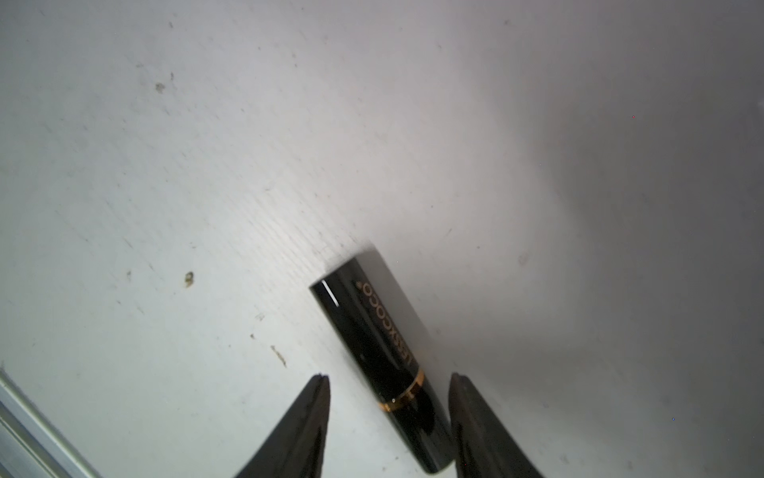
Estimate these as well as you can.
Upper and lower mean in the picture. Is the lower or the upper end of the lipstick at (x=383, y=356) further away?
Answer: Lower.
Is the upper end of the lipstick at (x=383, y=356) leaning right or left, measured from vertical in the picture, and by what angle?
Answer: 30 degrees left.
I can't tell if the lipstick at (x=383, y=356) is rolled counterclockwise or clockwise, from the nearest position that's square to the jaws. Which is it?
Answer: Counterclockwise.
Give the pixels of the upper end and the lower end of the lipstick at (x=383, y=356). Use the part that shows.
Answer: (x=333, y=270) and (x=447, y=465)
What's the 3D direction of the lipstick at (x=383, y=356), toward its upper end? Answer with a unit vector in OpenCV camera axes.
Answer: (-0.51, -0.85, -0.08)
